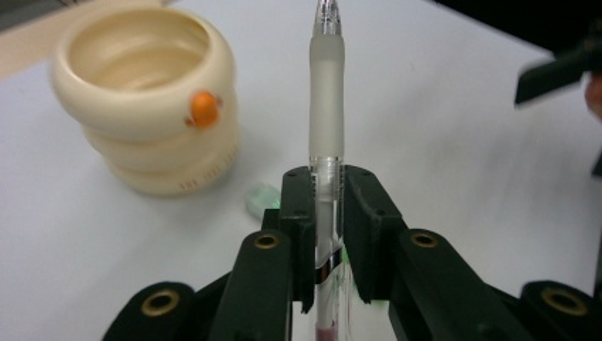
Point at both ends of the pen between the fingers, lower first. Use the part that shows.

column 329, row 340 and column 325, row 0

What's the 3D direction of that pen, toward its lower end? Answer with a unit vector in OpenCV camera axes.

(0.01, 1.00, 0.02)

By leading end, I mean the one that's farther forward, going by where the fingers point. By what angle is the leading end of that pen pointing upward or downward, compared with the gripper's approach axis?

74 degrees up

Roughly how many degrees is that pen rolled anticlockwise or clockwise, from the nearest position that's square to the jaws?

1 degree anticlockwise

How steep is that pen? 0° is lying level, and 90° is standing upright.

33 degrees

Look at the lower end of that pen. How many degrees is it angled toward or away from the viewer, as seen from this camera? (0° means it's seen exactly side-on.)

1 degree away

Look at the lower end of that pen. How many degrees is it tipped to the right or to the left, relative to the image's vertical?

1 degree right

